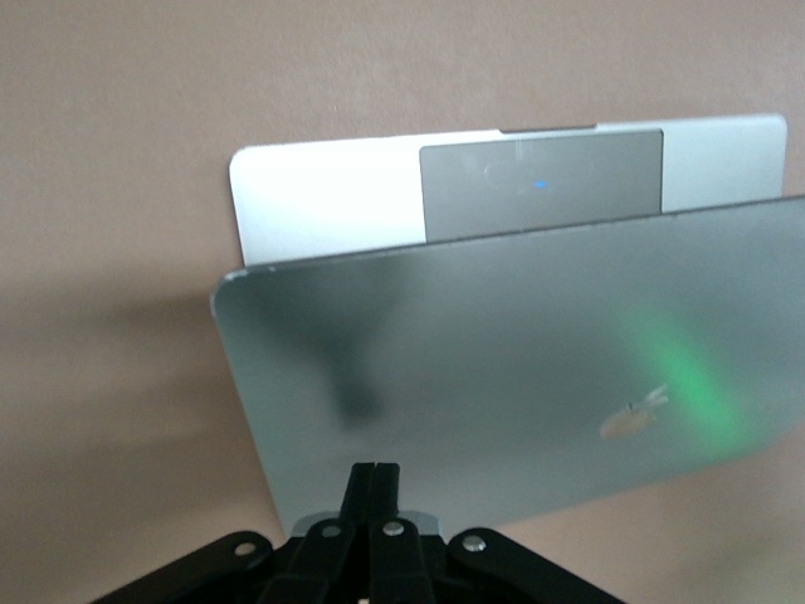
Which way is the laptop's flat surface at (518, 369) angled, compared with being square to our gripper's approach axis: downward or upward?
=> Down
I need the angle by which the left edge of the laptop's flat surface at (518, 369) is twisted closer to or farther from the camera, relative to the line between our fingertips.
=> Closer by 15°
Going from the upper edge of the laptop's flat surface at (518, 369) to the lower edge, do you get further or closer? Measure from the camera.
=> Further
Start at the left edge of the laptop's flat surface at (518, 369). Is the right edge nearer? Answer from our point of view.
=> No
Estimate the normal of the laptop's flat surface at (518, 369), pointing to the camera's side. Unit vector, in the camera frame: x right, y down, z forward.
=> (0.26, 0.29, -0.92)
